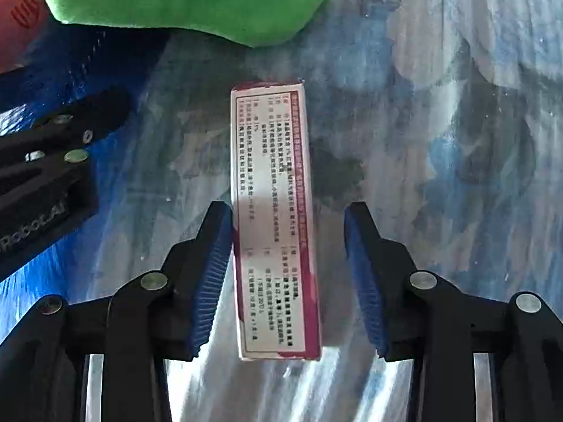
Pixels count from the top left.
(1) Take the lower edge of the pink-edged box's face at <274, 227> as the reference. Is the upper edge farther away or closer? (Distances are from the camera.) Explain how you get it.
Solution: Normal (right, down, forward): (-0.19, -0.21, -0.96)
Result: Farther away.
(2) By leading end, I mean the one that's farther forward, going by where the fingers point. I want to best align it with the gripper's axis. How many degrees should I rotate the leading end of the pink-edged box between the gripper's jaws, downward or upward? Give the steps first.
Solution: Ends: upper <269, 81>; lower <278, 362>
Axis, lower to upper (right, down, forward): (-0.03, -0.97, 0.22)
Fingers: (0.01, -0.50, 0.87)
Result: Turn it 47° down.
